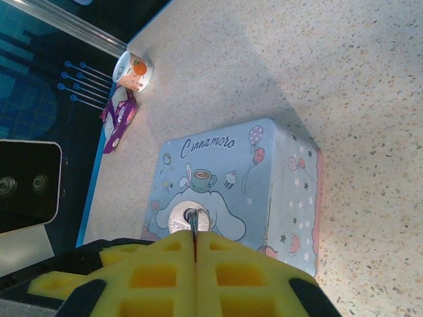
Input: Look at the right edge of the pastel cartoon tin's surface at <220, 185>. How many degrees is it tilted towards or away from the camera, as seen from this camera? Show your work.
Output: Normal (right, down, forward): x=-0.73, y=-0.28, z=-0.63
Result: 47 degrees towards the camera
